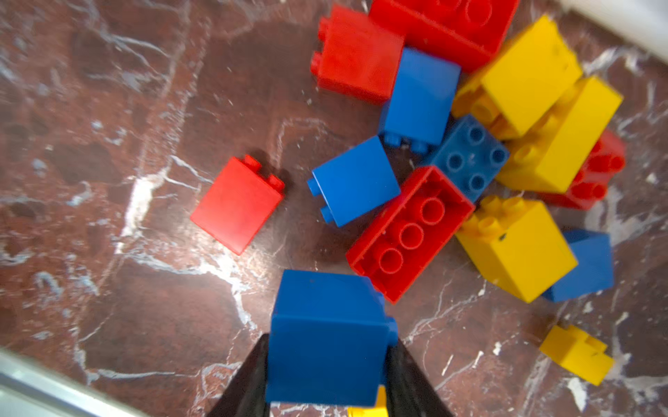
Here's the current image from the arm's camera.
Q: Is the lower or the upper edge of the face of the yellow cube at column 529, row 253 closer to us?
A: upper
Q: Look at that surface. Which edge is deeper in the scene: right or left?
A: right
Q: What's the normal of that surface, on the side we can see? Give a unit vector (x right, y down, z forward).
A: (0.08, 0.13, -0.99)
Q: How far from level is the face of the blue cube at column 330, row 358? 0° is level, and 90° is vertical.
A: 2 degrees
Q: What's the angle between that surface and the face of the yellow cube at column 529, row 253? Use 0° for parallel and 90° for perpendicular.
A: 1 degree
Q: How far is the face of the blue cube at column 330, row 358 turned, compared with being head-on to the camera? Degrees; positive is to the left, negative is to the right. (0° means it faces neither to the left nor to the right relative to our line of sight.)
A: -3
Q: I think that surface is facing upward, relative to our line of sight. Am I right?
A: no
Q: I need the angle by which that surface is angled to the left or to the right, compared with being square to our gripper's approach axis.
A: 1 degree right
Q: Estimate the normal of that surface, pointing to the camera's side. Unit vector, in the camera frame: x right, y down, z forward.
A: (0.06, 0.15, -0.99)
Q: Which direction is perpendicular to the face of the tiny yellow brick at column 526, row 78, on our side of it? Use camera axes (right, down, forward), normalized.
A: (0.09, 0.12, -0.99)
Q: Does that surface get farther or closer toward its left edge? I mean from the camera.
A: closer
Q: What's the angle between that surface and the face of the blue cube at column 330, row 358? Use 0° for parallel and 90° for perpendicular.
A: 2 degrees
